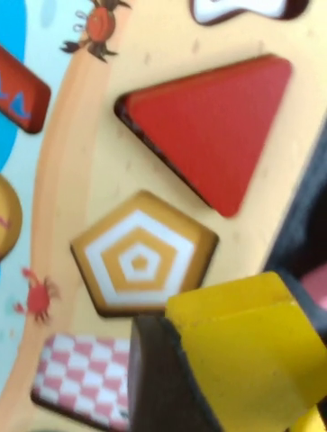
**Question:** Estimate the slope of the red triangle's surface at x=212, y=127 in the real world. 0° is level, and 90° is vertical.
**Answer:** 3 degrees

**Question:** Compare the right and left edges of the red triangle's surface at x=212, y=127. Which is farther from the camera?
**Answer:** right

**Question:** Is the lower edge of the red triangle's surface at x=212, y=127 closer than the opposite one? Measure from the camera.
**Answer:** no

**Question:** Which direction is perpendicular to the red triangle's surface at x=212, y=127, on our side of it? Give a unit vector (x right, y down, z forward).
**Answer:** [0.18, 0.34, -0.92]

